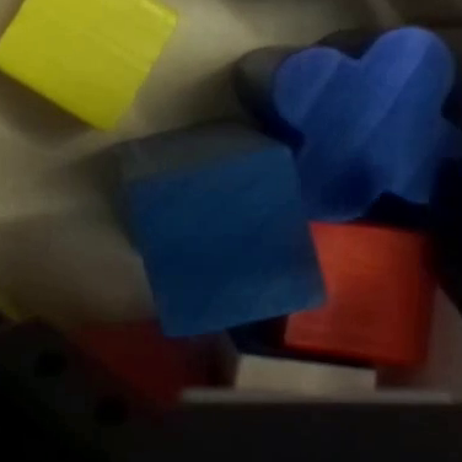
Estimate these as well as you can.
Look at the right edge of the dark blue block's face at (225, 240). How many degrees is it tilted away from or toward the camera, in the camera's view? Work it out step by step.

Normal (right, down, forward): [0.15, 0.15, -0.98]
Result: 8 degrees away from the camera.

